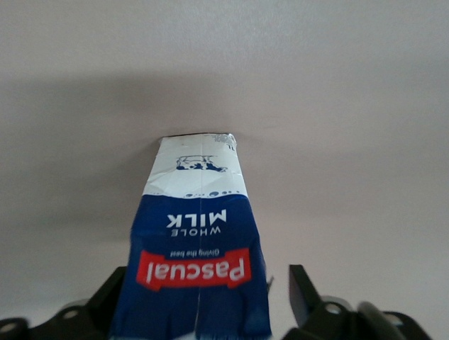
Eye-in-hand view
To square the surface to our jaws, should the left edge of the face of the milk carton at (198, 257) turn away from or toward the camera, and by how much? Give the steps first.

Normal (right, down, forward): [0.01, -0.85, -0.53]
Line between the fingertips: [1.00, -0.01, -0.01]
Result: Turn it away from the camera by 2 degrees

